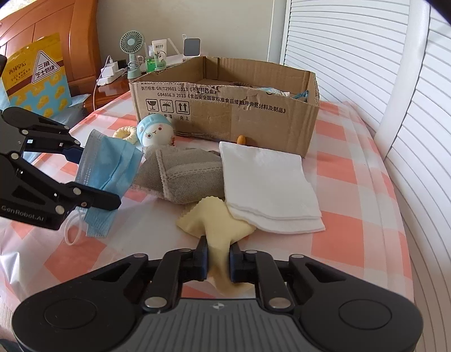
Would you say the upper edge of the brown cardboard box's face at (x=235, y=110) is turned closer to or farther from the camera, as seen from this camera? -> Closer
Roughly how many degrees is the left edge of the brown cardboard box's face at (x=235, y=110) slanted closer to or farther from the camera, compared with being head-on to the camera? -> Farther by 18 degrees
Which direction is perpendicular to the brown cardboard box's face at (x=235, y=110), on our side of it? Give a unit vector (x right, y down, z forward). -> x=-0.32, y=0.63, z=-0.71
